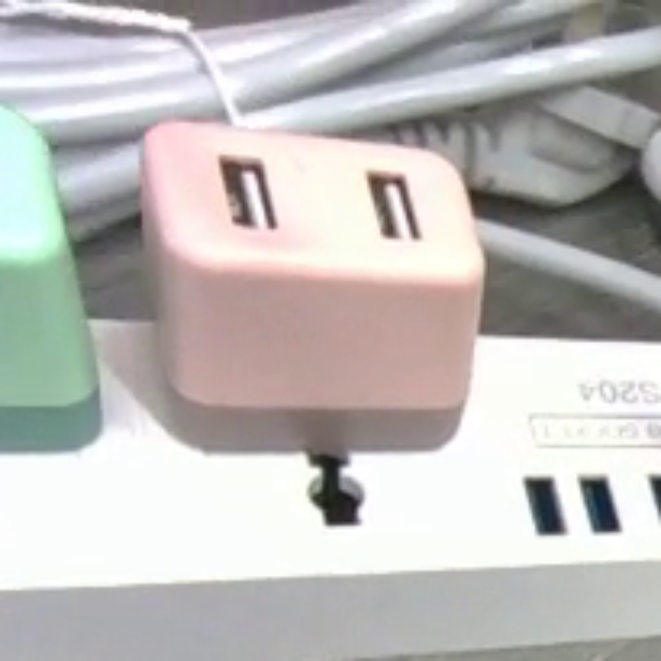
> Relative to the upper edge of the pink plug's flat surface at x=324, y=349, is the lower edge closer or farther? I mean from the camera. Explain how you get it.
Normal (right, down, forward): [0.10, 0.76, -0.64]
Result: farther
